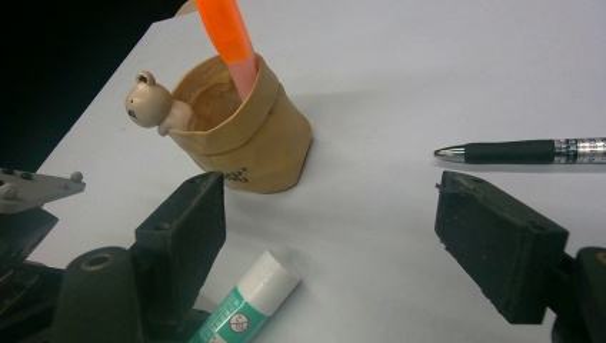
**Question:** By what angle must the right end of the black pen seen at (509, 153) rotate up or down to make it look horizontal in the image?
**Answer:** turn it 1° down

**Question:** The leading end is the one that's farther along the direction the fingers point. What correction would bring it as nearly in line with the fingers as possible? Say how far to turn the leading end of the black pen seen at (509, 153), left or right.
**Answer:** turn it 59° right

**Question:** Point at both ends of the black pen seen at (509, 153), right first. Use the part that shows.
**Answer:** (605, 151) and (435, 154)

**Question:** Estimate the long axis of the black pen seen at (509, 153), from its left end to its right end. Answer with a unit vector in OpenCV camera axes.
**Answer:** x=0.85, y=0.01, z=-0.53

